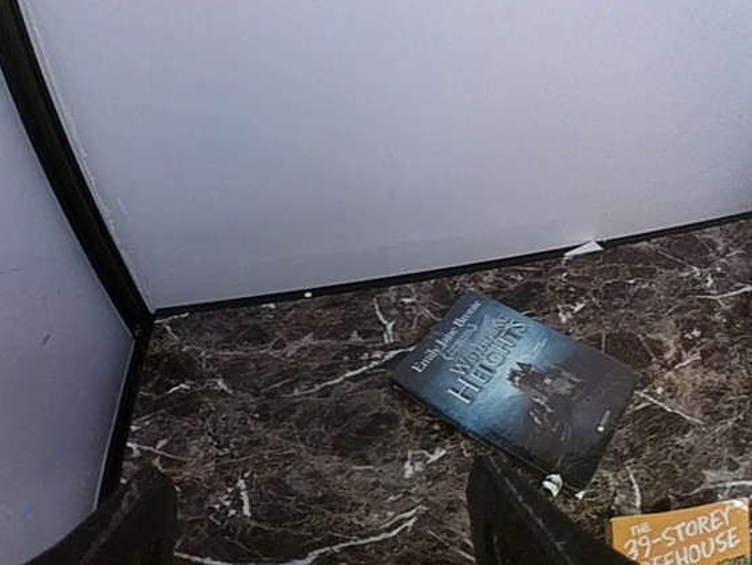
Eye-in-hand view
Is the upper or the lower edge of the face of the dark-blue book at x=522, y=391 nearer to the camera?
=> Lower
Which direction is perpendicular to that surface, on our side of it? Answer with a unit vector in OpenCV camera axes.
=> (-0.06, -0.72, -0.69)
